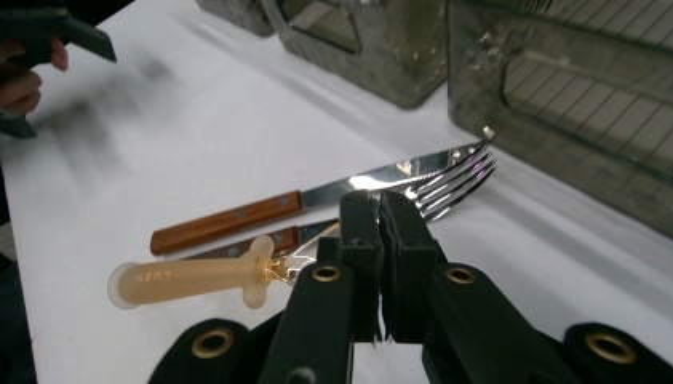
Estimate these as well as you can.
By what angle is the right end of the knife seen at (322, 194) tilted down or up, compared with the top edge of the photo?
Up by 16°.
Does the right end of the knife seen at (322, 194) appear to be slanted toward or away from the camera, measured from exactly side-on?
Toward the camera.
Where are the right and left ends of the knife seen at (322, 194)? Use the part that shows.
(488, 147) and (149, 244)
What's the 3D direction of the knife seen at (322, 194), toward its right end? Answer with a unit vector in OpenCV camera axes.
[0.96, -0.27, -0.11]
